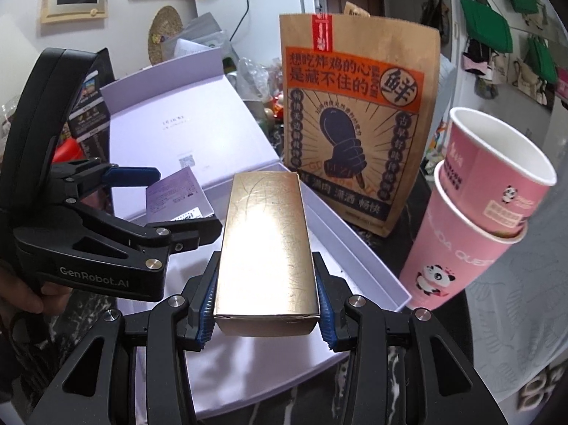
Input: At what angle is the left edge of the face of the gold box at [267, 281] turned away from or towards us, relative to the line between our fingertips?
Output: away from us by 1°
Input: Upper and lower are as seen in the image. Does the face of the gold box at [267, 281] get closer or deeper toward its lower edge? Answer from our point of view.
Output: closer
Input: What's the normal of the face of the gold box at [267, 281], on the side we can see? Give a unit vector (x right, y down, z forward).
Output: [0.04, -0.67, -0.74]
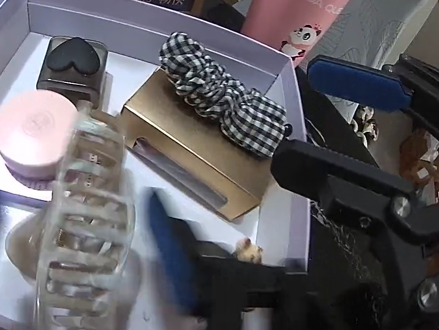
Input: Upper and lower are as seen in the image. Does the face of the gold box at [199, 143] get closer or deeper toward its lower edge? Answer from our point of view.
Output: closer
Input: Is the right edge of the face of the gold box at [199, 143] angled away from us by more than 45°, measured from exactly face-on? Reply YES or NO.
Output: NO
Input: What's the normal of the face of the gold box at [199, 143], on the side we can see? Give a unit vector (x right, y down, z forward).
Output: [0.43, -0.39, -0.81]
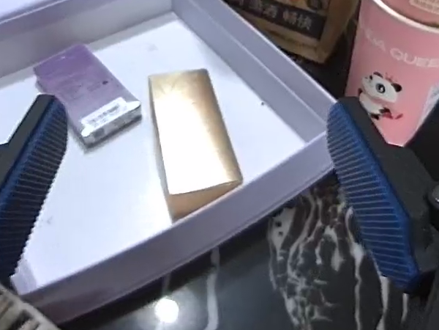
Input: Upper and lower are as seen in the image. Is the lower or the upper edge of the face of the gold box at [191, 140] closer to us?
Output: the lower edge
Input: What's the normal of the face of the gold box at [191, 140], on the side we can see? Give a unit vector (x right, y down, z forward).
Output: [0.02, -0.53, -0.85]
